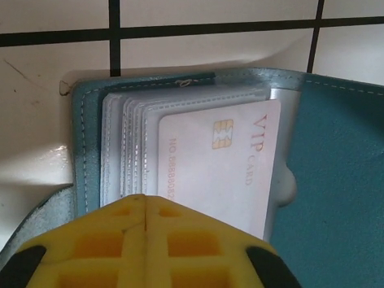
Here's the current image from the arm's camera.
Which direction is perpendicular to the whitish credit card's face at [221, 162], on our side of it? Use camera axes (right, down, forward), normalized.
(0.56, 0.36, -0.74)
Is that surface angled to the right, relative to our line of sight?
yep
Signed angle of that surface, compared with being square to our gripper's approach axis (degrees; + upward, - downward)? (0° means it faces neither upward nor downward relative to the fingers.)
11
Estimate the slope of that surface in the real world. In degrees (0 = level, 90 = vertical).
3°
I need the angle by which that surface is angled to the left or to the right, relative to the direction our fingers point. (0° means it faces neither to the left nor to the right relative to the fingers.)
26° right
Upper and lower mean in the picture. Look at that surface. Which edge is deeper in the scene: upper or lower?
lower
